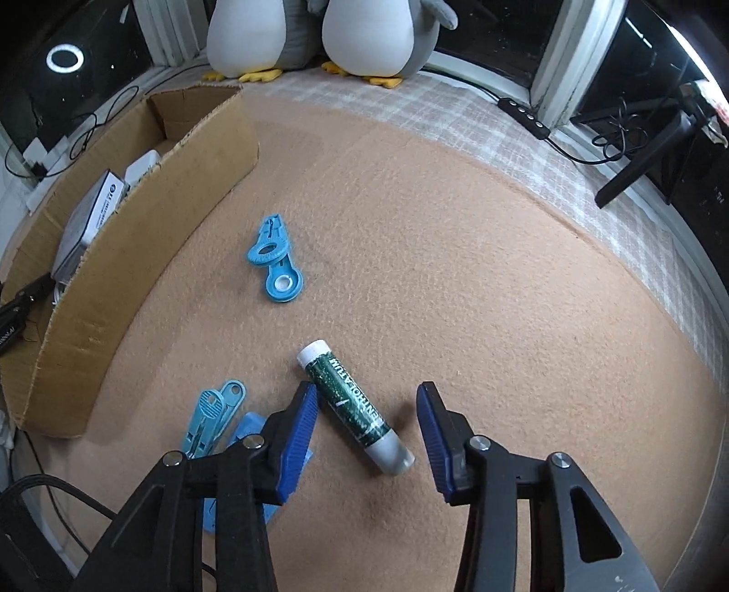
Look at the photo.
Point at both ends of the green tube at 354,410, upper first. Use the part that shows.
305,346 and 405,471
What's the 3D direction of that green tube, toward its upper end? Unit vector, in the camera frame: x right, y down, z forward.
(-0.62, -0.72, 0.31)
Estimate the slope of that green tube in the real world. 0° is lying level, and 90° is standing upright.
1°
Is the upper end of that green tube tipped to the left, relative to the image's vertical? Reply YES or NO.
YES
